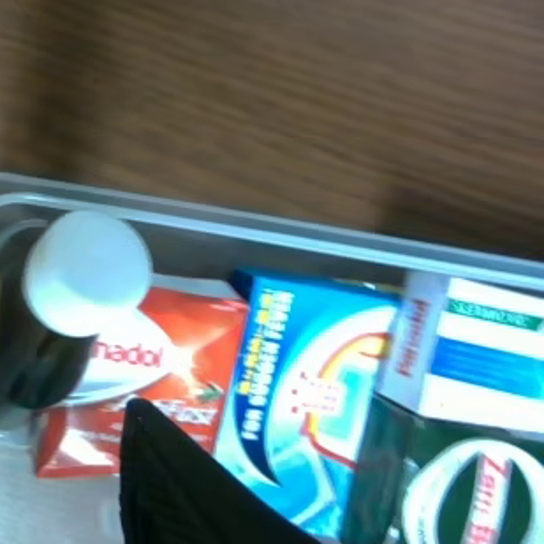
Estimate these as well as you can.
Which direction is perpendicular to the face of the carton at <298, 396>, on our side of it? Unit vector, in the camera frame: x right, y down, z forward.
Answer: [0.45, 0.15, -0.88]
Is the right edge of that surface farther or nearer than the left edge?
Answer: farther
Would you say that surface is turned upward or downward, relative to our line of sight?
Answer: downward
